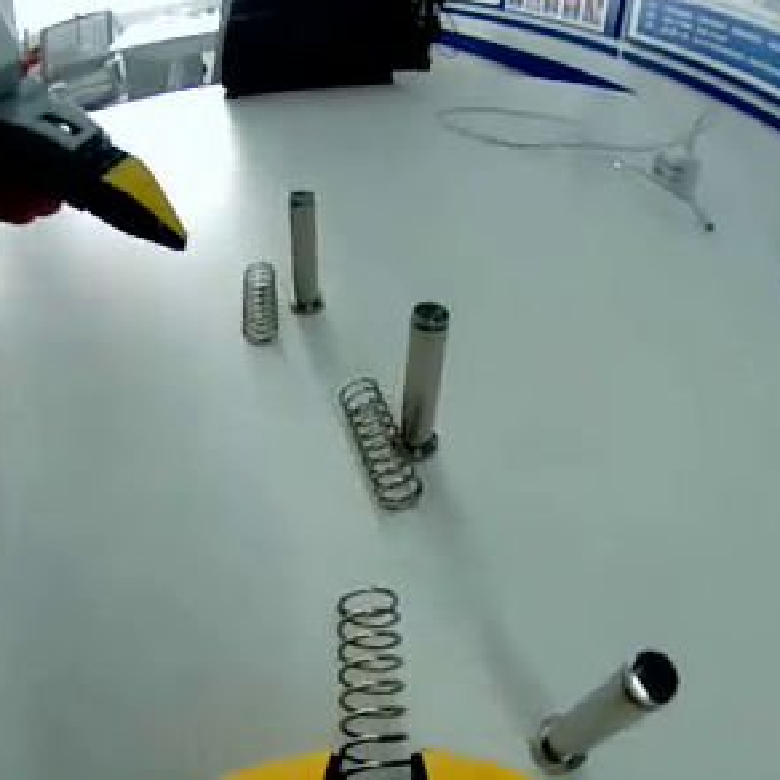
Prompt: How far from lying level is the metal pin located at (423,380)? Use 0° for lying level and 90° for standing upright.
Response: 89 degrees

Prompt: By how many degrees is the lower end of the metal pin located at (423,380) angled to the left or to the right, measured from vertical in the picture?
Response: left by 6 degrees

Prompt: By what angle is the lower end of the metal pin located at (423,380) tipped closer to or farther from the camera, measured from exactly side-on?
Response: farther by 42 degrees

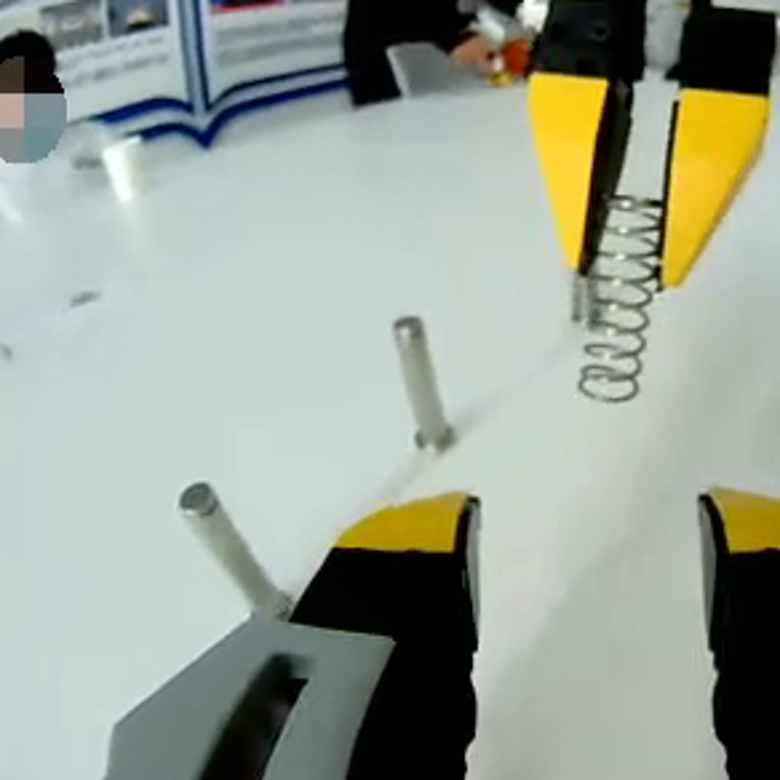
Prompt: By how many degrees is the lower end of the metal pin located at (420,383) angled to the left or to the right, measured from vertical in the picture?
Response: right by 15 degrees

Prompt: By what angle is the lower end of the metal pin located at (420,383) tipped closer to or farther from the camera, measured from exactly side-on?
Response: farther by 36 degrees

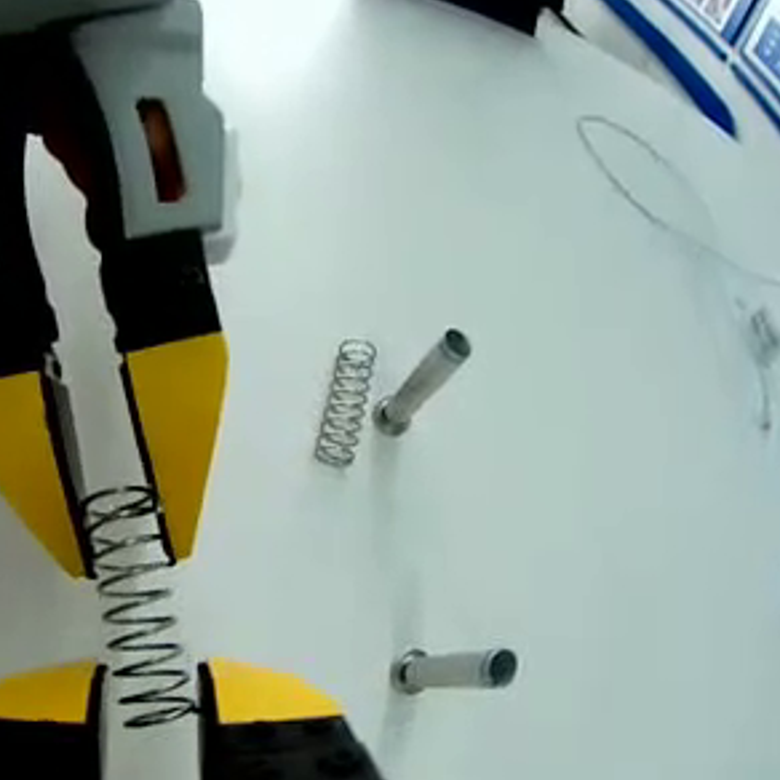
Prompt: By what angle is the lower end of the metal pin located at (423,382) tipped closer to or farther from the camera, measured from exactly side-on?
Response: farther by 51 degrees

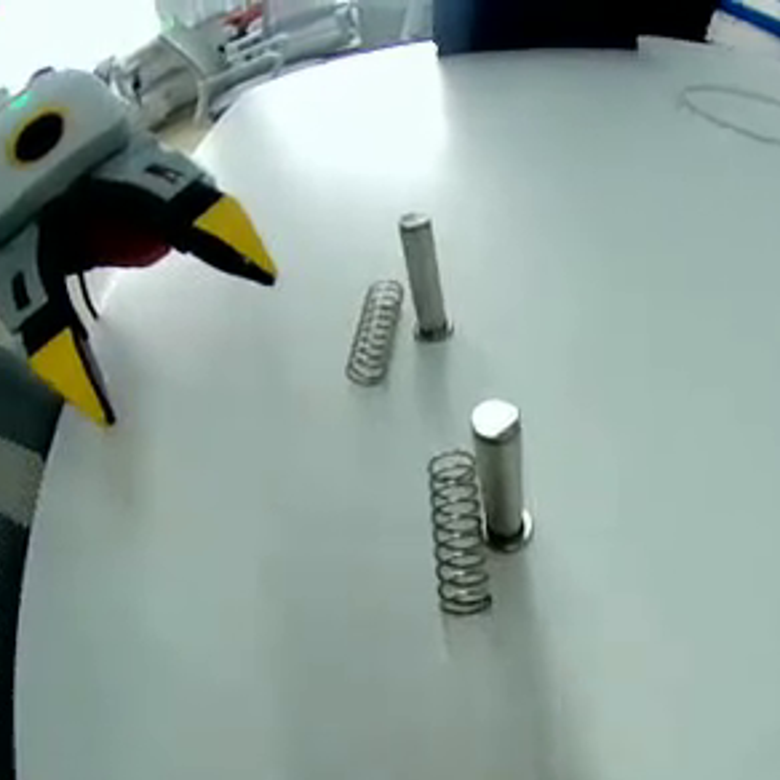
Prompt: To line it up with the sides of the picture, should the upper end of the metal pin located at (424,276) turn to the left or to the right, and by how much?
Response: turn it right by 10 degrees

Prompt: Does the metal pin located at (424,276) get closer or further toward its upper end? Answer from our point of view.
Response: closer

